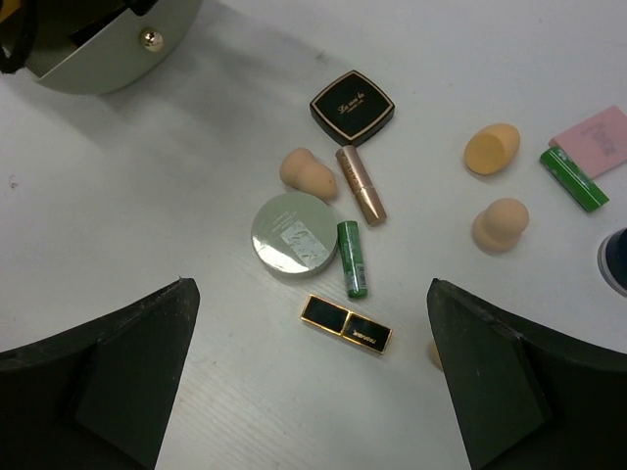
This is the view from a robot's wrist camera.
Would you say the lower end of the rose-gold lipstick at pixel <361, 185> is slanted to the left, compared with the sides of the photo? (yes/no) No
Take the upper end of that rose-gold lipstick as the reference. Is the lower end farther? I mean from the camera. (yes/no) No
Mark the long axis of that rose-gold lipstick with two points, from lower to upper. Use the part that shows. <379, 224> and <343, 146>
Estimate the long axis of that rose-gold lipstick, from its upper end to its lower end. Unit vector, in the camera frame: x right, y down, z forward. x=0.36, y=0.89, z=-0.29
